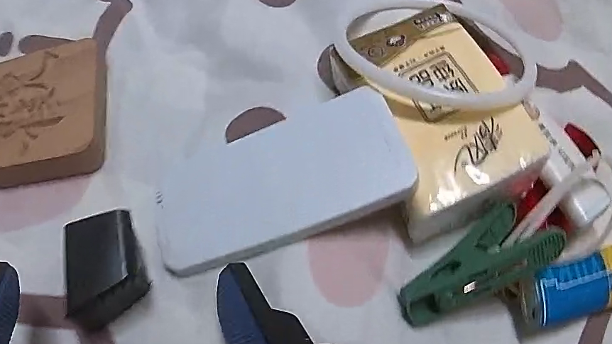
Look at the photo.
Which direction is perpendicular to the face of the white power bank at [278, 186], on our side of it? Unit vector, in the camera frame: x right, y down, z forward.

[-0.23, -0.41, -0.88]

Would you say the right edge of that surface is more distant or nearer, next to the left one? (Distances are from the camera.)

Nearer

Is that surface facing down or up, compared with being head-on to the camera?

Up

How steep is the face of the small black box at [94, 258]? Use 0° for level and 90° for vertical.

8 degrees

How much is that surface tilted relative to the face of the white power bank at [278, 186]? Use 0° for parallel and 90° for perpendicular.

12 degrees

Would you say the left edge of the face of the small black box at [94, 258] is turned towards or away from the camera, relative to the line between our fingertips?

Away

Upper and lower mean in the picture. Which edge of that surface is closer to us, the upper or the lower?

Lower

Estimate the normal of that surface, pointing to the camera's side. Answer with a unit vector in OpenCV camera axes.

[-0.04, -0.49, -0.87]

